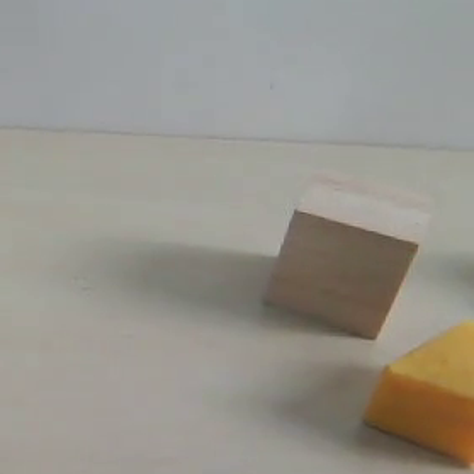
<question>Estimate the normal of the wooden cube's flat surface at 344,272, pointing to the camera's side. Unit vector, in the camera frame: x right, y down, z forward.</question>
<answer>x=-0.29, y=0.40, z=-0.87</answer>
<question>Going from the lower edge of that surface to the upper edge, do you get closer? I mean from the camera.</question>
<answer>Yes</answer>
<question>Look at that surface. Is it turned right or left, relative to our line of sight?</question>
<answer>Left</answer>
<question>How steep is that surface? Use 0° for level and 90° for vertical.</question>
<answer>90°</answer>
